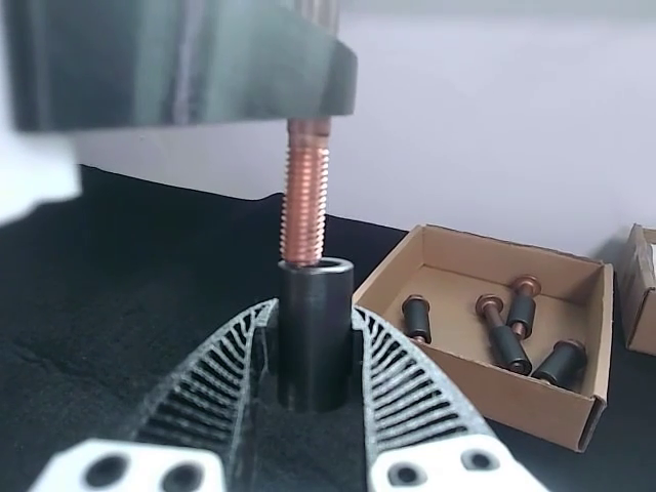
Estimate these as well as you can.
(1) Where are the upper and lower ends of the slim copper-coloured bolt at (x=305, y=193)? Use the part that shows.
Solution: (x=310, y=118) and (x=299, y=265)
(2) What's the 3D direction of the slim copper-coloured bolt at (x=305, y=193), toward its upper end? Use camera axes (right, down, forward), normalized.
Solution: [0.09, -0.94, -0.33]
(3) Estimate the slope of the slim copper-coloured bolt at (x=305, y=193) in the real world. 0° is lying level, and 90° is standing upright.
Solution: 79°
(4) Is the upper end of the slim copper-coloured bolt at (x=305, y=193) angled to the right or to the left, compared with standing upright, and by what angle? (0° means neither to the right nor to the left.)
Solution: 6° right
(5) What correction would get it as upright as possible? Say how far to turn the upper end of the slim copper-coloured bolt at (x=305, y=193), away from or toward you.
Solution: Turn it 9° toward me
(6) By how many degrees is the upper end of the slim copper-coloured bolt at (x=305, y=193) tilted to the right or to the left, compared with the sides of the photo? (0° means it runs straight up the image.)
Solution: 4° right
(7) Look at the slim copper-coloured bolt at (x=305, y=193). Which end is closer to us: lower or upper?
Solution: Upper
